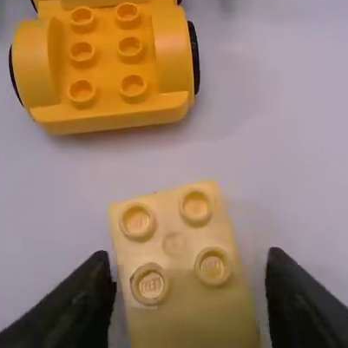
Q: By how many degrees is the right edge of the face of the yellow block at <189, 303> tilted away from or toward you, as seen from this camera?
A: away from me by 3°
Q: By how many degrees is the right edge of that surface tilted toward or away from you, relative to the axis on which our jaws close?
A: away from me by 3°
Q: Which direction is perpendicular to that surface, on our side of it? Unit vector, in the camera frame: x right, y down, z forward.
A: [0.01, -0.34, -0.94]
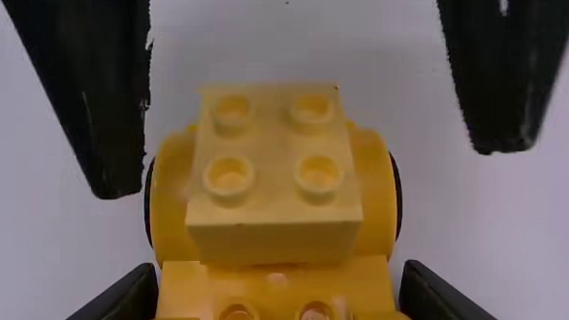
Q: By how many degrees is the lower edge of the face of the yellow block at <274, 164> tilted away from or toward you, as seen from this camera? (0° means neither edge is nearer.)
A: toward me by 29°
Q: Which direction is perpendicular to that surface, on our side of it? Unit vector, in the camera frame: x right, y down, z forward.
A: [0.02, -0.49, -0.87]
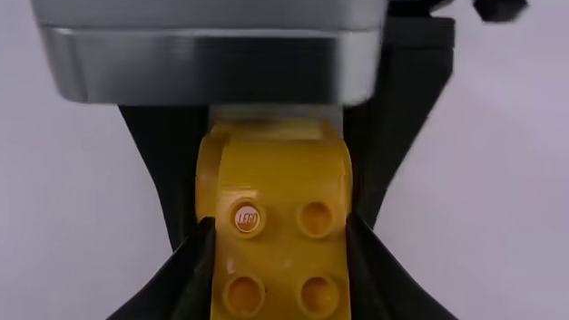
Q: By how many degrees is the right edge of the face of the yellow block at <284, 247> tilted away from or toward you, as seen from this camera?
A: away from me by 4°
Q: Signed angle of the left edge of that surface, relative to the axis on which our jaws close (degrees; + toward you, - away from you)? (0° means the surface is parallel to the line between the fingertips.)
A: 4
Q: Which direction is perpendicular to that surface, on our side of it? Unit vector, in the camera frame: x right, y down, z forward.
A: [0.07, -0.14, -0.99]
